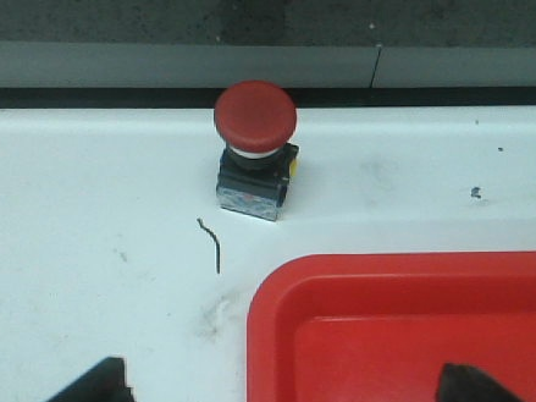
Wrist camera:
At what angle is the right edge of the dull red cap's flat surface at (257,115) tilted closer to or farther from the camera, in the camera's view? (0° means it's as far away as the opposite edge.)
0°.
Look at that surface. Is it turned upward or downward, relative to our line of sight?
Up.
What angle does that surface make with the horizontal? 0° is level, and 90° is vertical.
2°.
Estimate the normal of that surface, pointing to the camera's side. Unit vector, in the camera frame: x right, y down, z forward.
x=0.01, y=-0.47, z=-0.88
